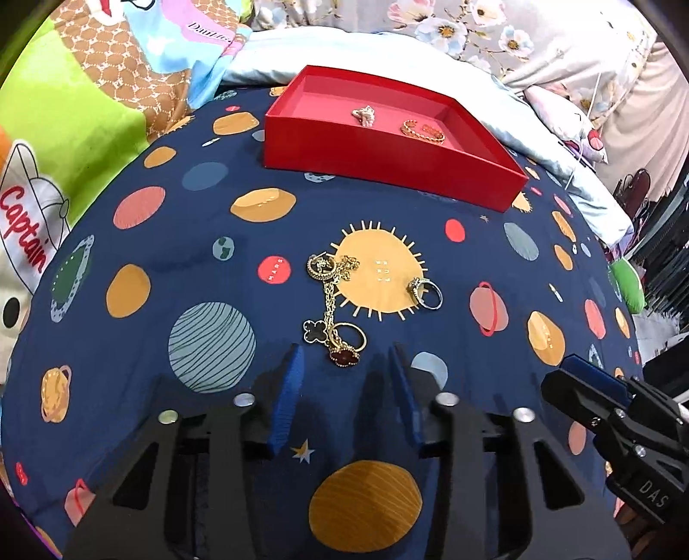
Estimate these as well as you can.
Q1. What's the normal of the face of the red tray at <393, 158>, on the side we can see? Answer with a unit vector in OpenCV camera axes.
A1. [-0.02, 0.84, -0.54]

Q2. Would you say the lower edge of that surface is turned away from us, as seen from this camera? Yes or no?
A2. Yes

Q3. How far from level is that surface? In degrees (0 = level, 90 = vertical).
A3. 89 degrees

